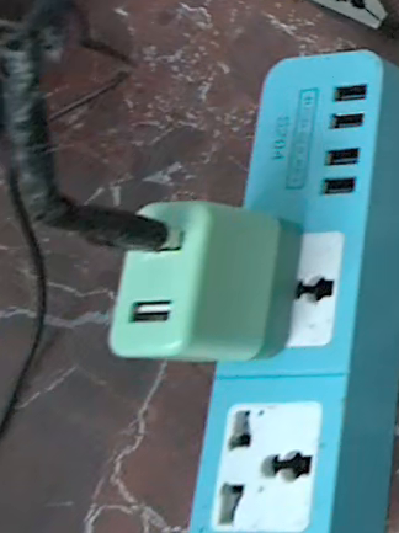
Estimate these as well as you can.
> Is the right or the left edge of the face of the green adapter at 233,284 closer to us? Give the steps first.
Normal (right, down, forward): (0.76, 0.04, -0.65)
Result: left
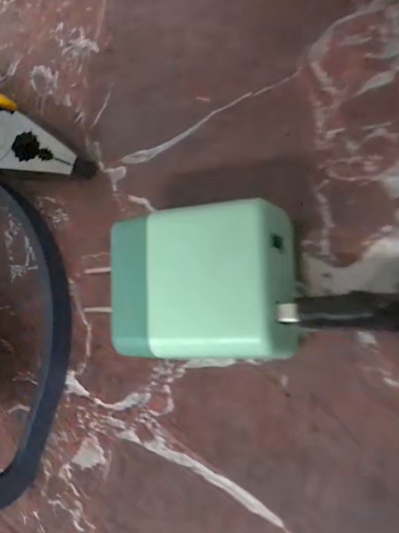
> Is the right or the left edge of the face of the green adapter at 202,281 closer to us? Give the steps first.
Normal (right, down, forward): (-0.37, -0.12, -0.92)
Result: right
